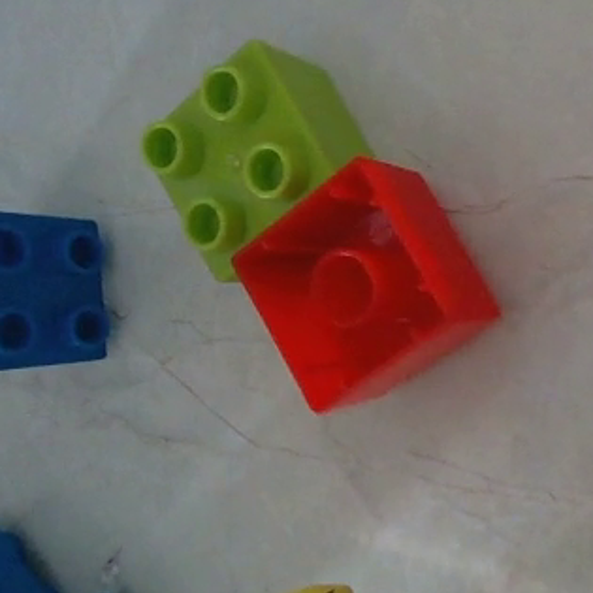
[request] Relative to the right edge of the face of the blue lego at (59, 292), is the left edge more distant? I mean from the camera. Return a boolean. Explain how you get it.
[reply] Normal (right, down, forward): (0.83, -0.01, -0.56)
Result: False
